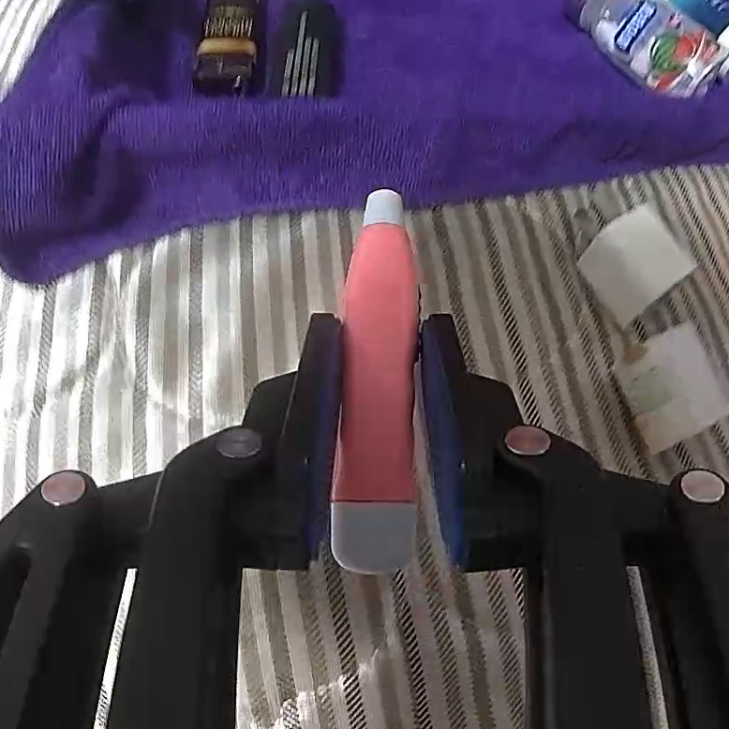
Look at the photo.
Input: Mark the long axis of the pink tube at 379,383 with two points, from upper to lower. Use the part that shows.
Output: 385,189 and 372,575
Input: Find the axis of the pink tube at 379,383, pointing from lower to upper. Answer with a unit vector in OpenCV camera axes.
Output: [0.04, -0.97, 0.26]
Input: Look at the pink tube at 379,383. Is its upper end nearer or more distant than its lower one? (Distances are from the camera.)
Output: More distant
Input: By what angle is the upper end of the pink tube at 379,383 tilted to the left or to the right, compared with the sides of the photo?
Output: 2° to the right
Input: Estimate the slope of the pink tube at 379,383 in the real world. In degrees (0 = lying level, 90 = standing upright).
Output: 5°
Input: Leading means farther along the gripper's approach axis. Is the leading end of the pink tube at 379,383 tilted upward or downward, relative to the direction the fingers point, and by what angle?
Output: 42° upward
